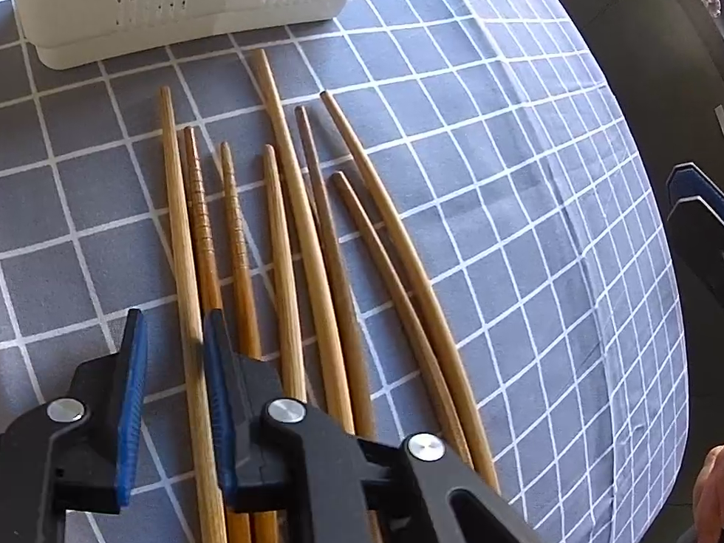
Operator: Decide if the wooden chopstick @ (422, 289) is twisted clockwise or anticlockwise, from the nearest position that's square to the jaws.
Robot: anticlockwise
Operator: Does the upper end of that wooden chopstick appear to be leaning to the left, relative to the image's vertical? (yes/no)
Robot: yes
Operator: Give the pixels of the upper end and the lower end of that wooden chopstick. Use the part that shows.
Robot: (323, 92) and (489, 495)
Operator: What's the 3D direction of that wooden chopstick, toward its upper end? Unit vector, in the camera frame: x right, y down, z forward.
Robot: x=-0.42, y=-0.90, z=-0.04
